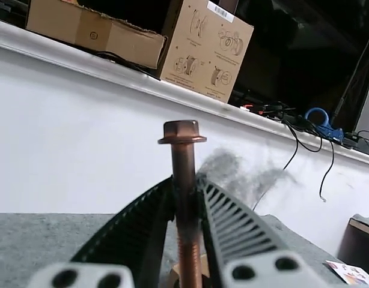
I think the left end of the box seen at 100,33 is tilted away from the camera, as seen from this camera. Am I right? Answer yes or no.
no

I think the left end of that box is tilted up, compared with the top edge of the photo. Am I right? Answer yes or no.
yes

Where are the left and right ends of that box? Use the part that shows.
28,12 and 162,52

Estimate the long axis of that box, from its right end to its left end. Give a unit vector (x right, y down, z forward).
[-0.85, -0.09, -0.52]

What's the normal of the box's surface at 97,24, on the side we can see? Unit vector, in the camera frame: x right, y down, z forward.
[0.48, 0.27, -0.83]

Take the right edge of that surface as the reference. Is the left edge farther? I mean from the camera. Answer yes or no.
no

